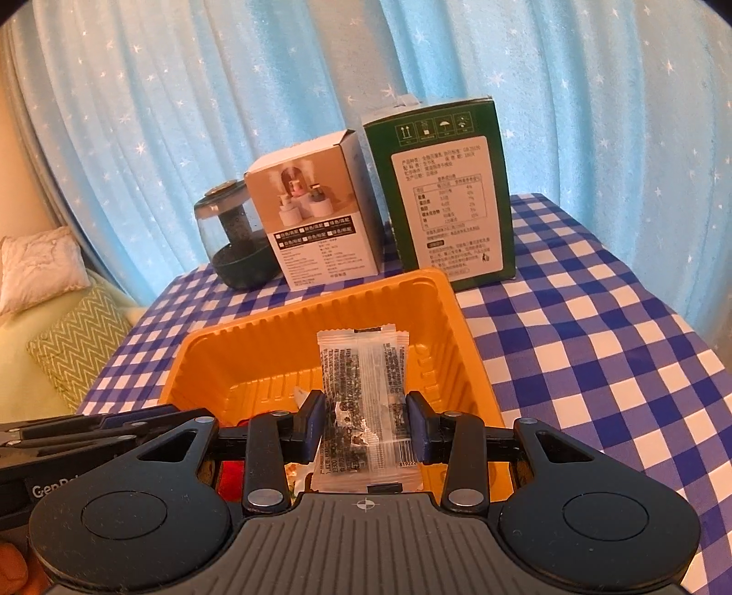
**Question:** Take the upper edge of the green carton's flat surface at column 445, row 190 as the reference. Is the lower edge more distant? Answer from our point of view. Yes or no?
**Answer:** yes

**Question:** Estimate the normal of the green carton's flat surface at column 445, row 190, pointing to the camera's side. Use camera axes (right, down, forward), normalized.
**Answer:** (0.01, 0.55, -0.84)

